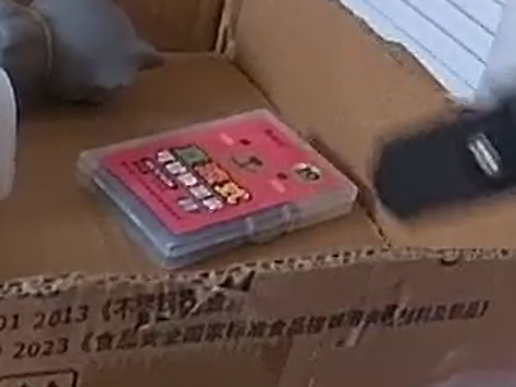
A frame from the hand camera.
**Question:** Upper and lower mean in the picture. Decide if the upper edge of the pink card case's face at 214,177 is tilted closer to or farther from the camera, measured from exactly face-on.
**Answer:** Farther.

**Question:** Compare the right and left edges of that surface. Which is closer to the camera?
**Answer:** Left.

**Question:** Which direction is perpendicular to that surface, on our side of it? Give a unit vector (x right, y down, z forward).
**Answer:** [0.24, -0.80, -0.55]

